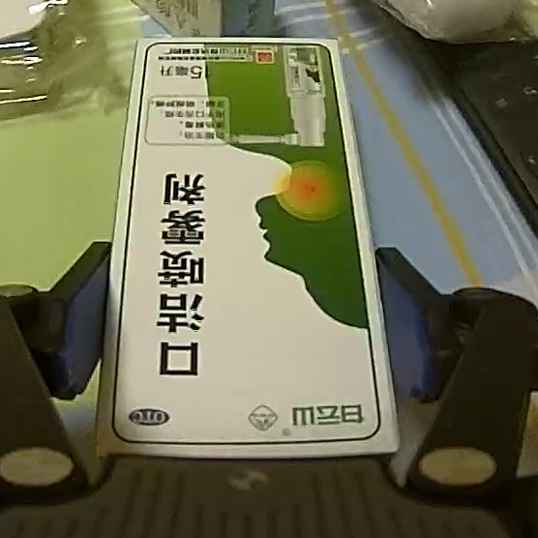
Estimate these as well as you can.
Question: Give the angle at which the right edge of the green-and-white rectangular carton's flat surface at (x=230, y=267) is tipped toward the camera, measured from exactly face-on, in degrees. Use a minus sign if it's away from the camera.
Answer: 0

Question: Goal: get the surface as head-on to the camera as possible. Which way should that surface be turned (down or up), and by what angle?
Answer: turn it 31 degrees down

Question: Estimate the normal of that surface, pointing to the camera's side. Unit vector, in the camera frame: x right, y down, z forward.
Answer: [0.04, -0.51, -0.86]

